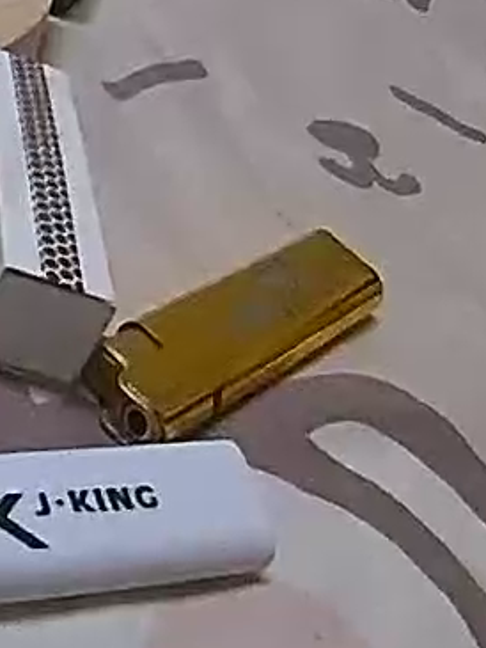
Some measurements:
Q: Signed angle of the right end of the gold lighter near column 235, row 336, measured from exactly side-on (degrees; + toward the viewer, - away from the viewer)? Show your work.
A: Ends: right column 368, row 256; left column 98, row 414
Axis, left to right (right, down, forward): [0.56, -0.30, 0.78]
Result: -52
